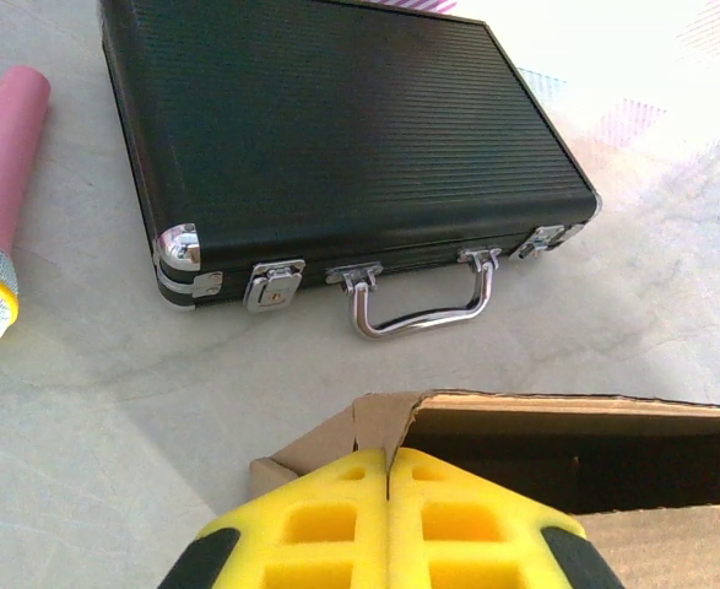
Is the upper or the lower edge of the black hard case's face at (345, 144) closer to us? The lower edge.
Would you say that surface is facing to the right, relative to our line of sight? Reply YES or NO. YES
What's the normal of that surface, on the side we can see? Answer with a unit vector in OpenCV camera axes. (0.33, -0.47, -0.82)
